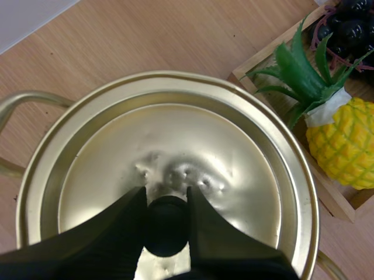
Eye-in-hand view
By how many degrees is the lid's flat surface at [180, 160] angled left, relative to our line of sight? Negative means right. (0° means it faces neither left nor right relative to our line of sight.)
2

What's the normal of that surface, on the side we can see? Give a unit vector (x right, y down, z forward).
(0.00, -0.04, -1.00)

